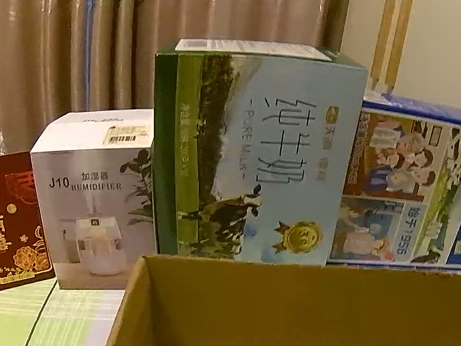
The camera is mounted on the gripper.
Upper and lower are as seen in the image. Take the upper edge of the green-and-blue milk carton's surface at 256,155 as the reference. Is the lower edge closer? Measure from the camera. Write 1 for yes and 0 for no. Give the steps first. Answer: Normal (right, down, forward): [0.07, 0.43, -0.90]
Result: 0
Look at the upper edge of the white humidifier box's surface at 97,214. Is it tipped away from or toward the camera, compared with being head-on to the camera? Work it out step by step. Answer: Normal (right, down, forward): [0.05, 0.42, -0.91]
Result: toward the camera
